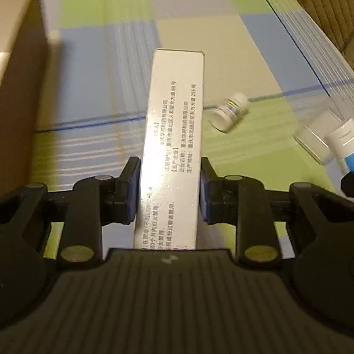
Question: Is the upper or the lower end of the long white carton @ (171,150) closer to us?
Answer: Lower

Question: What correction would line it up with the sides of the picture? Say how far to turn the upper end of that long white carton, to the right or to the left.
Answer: Turn it left by 3°

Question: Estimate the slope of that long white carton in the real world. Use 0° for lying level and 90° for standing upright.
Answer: 15°

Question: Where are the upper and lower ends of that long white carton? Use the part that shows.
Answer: (177,50) and (166,250)

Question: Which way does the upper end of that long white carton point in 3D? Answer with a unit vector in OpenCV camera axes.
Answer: (0.05, -0.98, 0.17)

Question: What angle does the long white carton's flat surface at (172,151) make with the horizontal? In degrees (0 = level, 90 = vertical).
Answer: 16°

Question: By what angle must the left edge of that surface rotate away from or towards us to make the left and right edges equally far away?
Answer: Turn it away from us by 2°

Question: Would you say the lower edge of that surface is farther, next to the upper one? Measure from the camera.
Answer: No

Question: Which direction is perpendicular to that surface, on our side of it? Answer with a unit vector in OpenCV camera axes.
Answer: (0.05, -0.17, -0.98)

